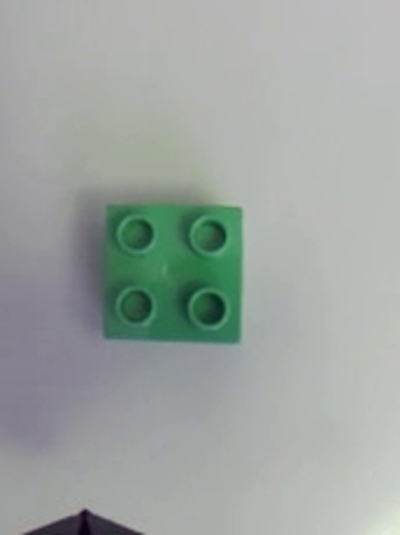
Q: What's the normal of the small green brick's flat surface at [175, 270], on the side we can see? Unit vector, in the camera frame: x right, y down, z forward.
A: [0.02, -0.10, -1.00]
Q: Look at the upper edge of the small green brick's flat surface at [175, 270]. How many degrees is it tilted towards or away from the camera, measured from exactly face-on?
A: away from the camera by 5°
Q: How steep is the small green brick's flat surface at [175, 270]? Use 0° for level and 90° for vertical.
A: 1°
